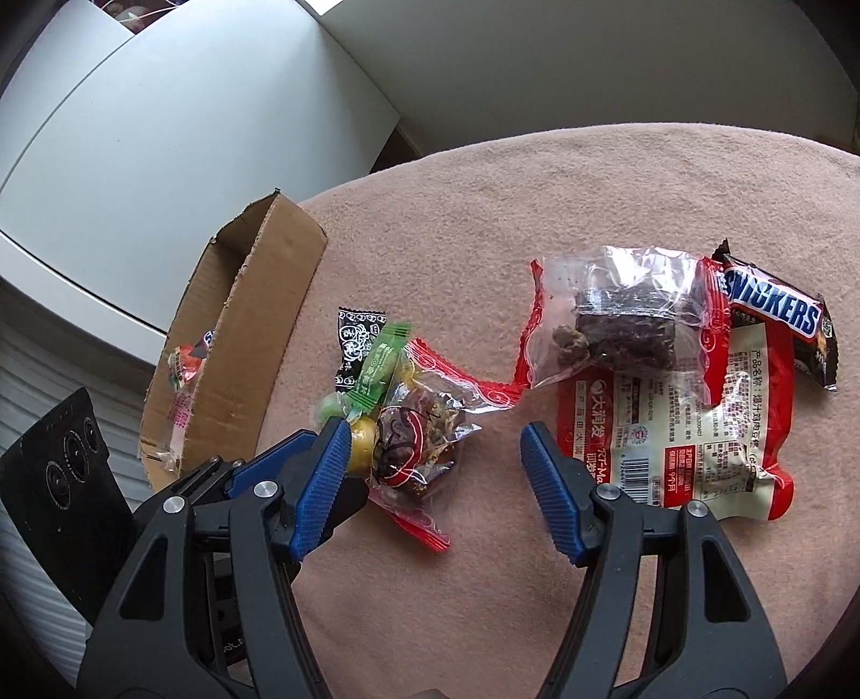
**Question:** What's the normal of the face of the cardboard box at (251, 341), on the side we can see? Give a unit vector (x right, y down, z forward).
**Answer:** x=0.90, y=0.07, z=-0.44

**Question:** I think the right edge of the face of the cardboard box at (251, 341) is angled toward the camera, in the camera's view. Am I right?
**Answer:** no

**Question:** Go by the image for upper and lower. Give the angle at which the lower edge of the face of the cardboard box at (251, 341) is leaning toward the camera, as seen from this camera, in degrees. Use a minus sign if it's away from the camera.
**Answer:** -4

